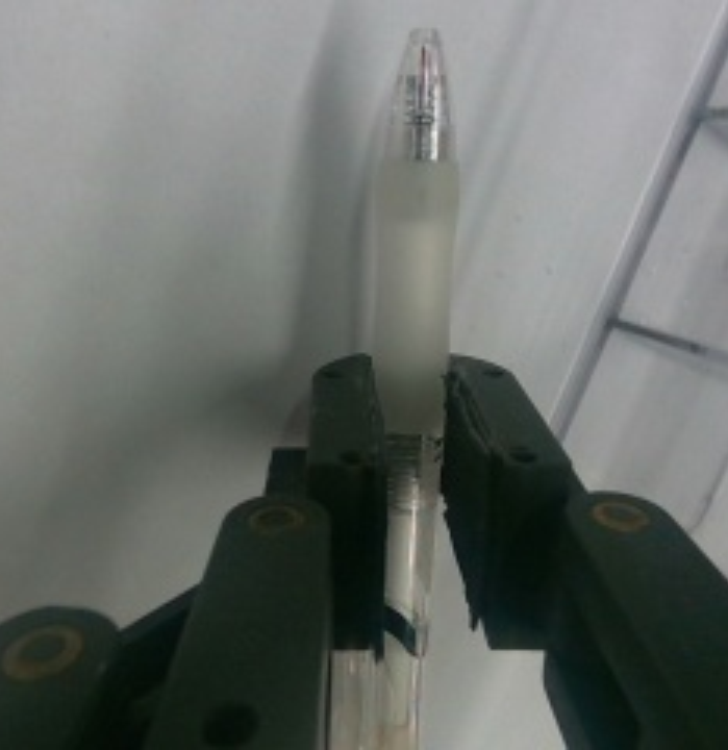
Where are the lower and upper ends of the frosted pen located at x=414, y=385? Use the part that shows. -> x=404, y=747 and x=422, y=29
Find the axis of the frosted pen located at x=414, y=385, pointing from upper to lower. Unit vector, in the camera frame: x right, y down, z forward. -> [-0.01, 0.97, 0.23]
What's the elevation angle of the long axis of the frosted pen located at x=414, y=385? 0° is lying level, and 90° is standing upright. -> 5 deg
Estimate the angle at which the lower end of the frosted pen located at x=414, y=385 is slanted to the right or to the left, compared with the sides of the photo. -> 1 deg left
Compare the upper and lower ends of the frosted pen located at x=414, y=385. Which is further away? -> lower
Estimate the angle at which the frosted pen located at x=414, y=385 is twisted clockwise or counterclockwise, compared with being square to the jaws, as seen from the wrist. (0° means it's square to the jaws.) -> 0 deg
